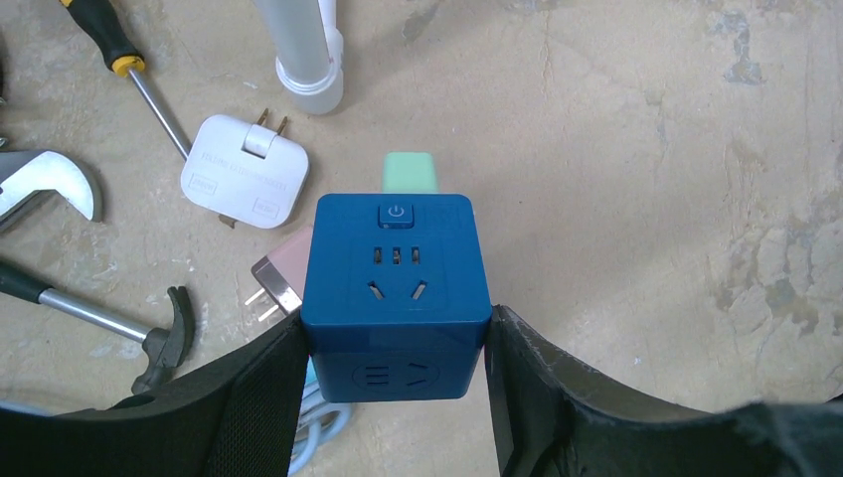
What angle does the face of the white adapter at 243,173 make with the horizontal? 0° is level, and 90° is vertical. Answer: 7 deg
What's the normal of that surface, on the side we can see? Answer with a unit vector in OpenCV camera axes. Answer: (0.20, 0.02, -0.98)
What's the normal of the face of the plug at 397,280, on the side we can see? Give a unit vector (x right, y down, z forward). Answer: (0.06, -0.65, -0.75)
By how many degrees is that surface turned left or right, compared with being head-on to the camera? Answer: right by 1 deg
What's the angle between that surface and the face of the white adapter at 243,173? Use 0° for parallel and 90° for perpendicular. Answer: 42 deg
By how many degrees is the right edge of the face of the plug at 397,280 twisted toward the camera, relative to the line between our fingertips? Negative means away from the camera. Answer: -3
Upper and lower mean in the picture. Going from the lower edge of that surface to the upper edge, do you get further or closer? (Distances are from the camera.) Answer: further
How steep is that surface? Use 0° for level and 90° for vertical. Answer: 39 deg
